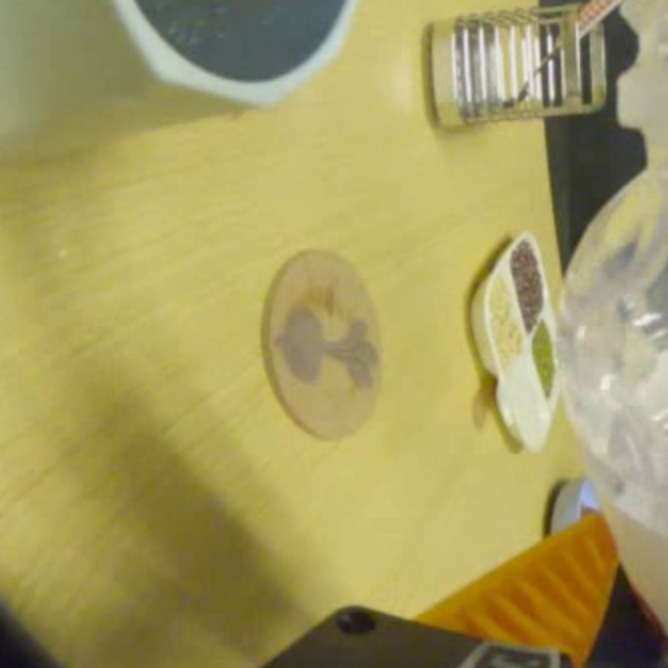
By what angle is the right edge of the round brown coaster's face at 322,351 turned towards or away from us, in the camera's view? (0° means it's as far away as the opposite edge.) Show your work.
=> Normal (right, down, forward): x=0.81, y=-0.09, z=-0.58
Result: Away from us by 53 deg
